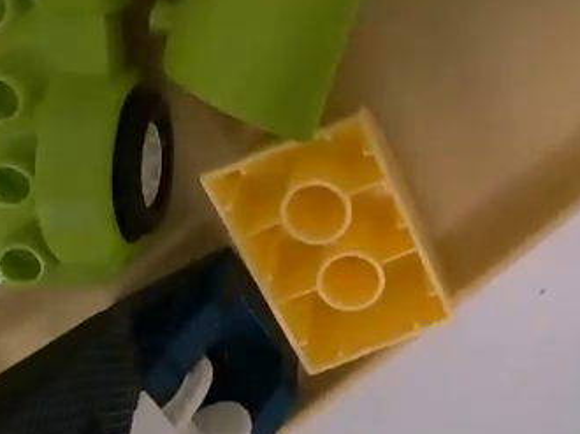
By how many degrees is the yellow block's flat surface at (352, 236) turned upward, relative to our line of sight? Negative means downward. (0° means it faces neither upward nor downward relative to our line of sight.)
-27
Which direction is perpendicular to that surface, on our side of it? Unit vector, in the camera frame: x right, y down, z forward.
(-0.15, 0.43, -0.89)
